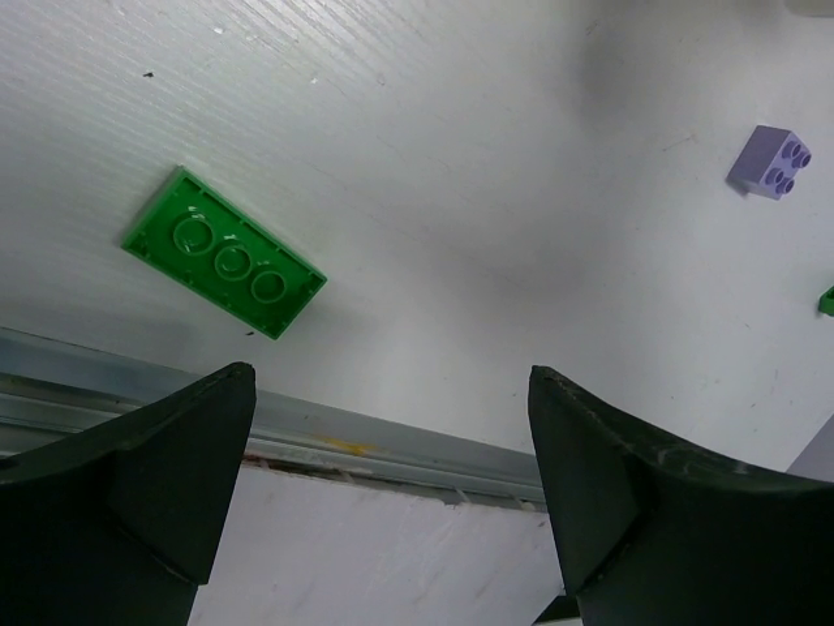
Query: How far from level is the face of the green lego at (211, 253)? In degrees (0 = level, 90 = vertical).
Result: 4 deg
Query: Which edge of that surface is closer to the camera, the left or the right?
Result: the left edge
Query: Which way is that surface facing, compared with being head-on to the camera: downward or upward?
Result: down
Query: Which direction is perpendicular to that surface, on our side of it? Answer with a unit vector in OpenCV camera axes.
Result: x=0.52, y=0.38, z=-0.76
